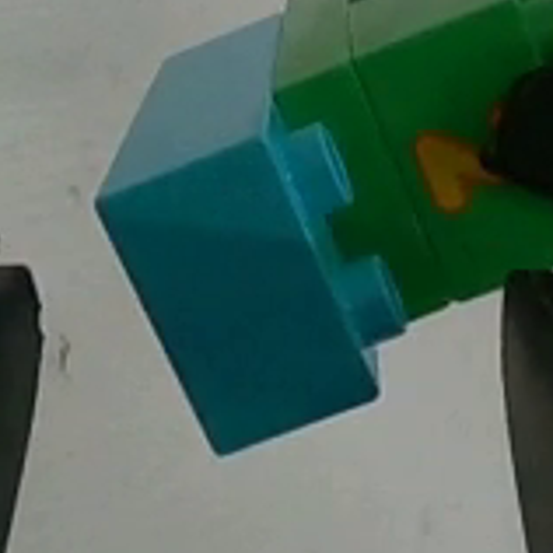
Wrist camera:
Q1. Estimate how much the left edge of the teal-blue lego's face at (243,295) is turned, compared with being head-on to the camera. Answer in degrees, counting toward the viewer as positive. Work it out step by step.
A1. Normal (right, down, forward): [-0.05, 0.36, -0.93]
Result: -4

